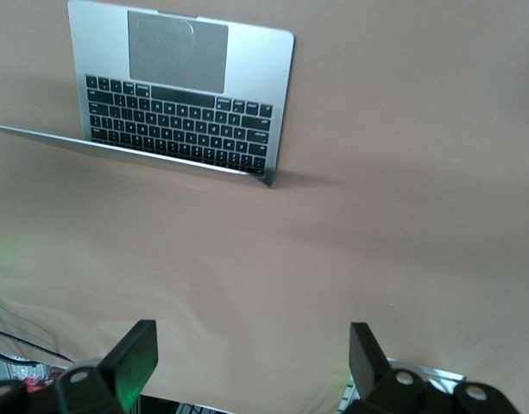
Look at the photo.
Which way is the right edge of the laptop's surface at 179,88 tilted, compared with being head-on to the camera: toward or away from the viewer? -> toward
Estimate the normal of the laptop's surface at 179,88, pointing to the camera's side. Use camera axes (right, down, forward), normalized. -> x=-0.18, y=0.38, z=-0.91
